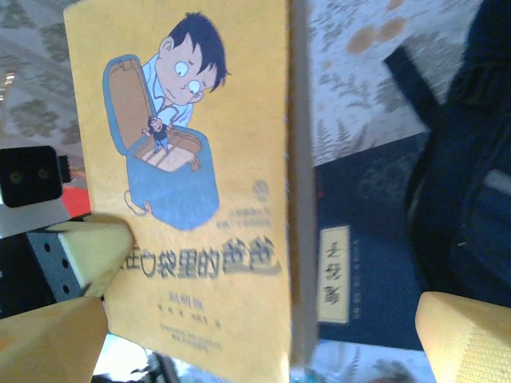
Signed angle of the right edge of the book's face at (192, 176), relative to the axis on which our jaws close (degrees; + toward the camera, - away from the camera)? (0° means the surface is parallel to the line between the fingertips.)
28

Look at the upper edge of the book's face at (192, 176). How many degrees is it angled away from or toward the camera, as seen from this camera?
Toward by 7°

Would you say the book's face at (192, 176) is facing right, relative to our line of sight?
No

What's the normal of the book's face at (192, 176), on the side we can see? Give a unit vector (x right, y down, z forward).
[-0.48, 0.13, -0.87]

